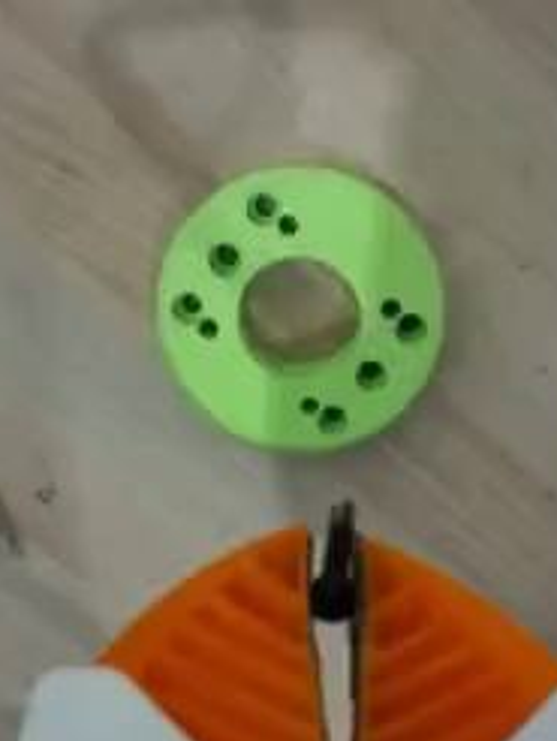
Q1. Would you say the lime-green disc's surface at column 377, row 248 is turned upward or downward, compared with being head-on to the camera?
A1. Down.

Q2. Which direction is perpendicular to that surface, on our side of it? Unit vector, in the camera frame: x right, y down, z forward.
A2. x=-0.06, y=0.29, z=-0.96

